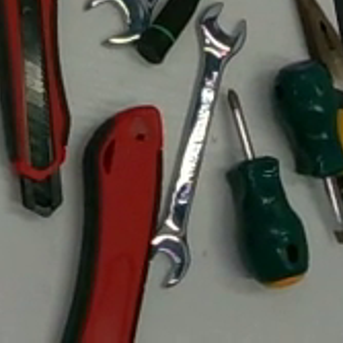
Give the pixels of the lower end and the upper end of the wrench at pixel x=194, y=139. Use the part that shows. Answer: x=158, y=284 and x=227, y=6
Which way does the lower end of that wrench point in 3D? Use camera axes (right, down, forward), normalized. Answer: (-0.27, 0.95, -0.18)
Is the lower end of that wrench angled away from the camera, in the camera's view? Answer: No
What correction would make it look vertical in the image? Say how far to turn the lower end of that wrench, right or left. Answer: Turn it 14 degrees right
